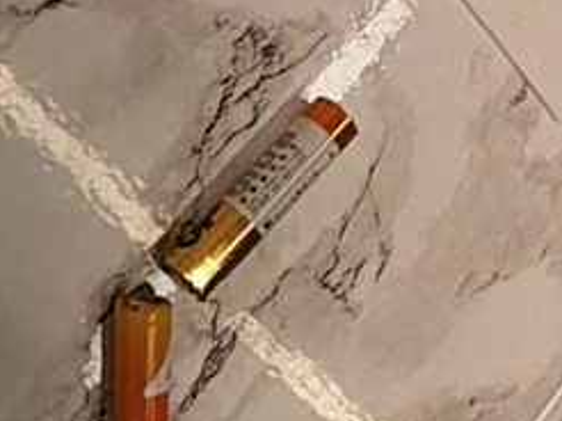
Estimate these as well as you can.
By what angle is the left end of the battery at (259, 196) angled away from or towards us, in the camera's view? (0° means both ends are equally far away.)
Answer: Towards by 9°
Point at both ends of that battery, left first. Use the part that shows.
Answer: (174, 280) and (344, 111)
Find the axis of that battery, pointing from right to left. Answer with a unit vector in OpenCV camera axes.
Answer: x=-0.70, y=0.70, z=-0.16
